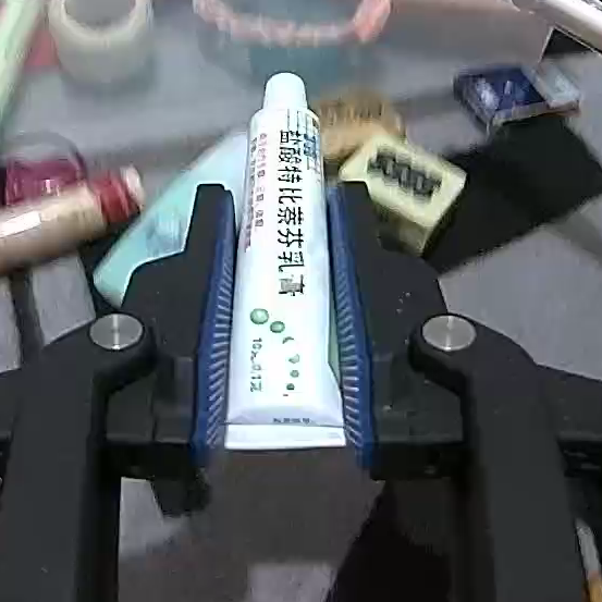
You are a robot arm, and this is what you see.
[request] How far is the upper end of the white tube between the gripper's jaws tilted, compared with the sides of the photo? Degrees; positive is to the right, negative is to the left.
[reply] 1
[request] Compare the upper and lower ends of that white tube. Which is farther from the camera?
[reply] The upper end
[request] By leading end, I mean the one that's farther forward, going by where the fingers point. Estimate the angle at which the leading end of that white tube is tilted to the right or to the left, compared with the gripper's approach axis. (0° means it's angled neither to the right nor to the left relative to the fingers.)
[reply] 1° to the right
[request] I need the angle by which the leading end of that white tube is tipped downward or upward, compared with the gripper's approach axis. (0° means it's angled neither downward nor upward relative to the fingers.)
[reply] 9° upward
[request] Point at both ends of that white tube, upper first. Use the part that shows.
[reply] (x=285, y=73) and (x=278, y=449)
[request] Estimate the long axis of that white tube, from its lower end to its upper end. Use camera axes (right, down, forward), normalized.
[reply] (-0.01, -0.73, 0.68)
